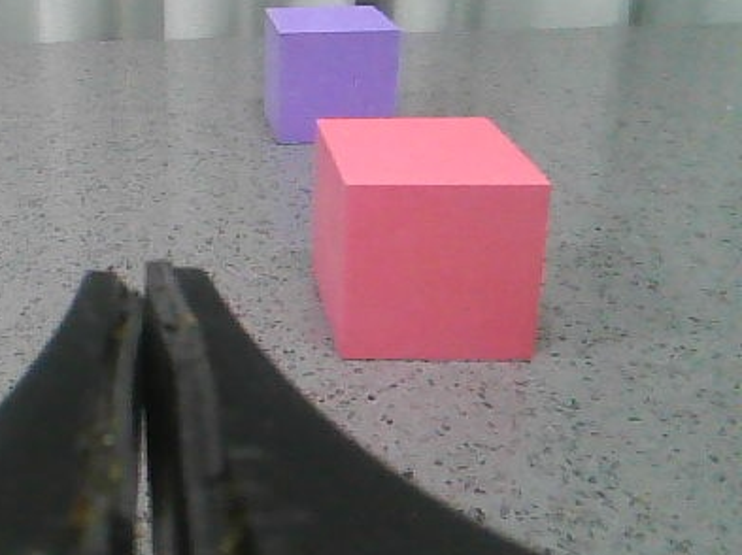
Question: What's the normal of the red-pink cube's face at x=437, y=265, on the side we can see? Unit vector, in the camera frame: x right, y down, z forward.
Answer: (0.16, 0.48, -0.86)

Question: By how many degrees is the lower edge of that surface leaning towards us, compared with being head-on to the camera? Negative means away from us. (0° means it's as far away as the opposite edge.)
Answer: -29

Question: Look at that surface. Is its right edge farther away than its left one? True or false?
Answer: True

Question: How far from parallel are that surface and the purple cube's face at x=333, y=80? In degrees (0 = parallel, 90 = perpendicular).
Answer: 4 deg

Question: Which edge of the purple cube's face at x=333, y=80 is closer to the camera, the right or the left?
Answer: The left edge

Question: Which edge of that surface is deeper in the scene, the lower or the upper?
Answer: The lower edge

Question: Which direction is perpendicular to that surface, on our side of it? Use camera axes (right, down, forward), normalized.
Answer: (0.22, 0.48, -0.85)

